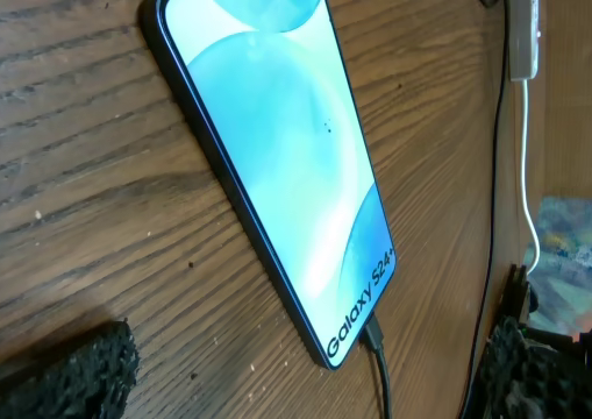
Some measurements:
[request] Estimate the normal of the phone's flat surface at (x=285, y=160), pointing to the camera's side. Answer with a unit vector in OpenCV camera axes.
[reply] x=0.75, y=0.09, z=-0.65
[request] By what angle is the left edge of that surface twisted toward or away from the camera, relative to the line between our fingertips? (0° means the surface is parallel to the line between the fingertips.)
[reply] Toward by 52°.
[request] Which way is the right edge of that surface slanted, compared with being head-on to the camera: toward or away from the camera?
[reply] Away.
